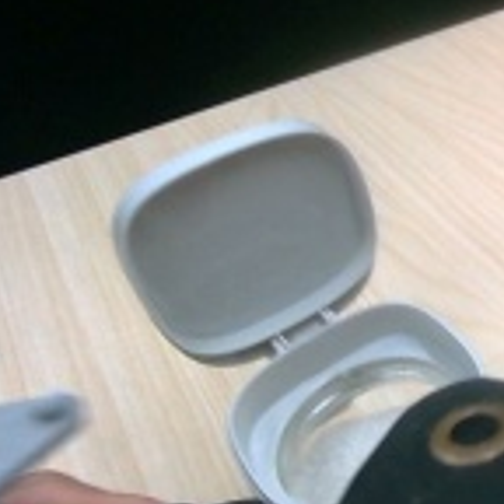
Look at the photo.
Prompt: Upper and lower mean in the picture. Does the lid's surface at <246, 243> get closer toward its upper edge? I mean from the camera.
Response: Yes.

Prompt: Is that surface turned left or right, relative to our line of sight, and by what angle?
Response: 27° right.

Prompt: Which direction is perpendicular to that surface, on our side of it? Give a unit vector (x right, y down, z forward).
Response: [0.41, 0.48, -0.78]

